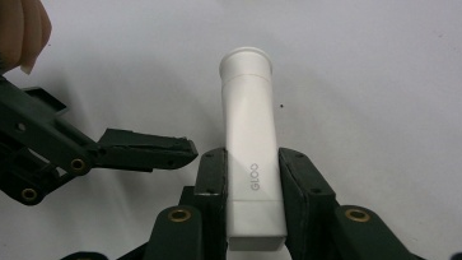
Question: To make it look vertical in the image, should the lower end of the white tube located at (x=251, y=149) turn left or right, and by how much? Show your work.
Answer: Ends: lower (x=257, y=251); upper (x=245, y=47)
Result: Turn it left by 3 degrees

